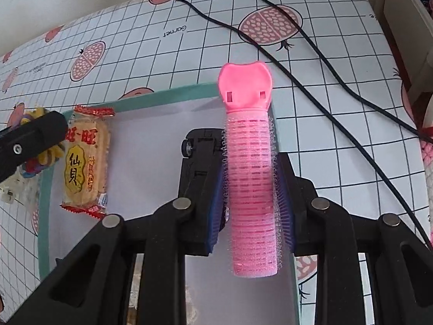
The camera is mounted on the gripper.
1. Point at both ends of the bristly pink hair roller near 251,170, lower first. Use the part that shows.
255,277 and 246,62
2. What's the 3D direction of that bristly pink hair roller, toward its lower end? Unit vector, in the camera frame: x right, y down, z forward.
(0.03, 1.00, 0.05)
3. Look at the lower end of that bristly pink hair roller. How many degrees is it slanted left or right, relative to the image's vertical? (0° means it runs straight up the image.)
right by 2°
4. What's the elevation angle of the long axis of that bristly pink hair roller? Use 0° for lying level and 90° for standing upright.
18°
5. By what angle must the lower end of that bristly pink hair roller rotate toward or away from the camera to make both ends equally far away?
turn it toward the camera by 6°
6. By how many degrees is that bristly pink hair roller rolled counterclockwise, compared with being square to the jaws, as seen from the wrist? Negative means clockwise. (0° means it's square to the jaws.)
3
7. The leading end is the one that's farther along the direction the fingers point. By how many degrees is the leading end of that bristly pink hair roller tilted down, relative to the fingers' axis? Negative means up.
-62
